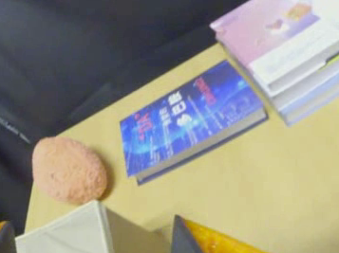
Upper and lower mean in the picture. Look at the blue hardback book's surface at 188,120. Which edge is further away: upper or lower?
The upper edge
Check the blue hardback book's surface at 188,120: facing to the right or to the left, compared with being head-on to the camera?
To the left
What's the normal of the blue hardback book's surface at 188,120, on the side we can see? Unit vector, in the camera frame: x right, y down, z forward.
[-0.46, -0.59, -0.66]
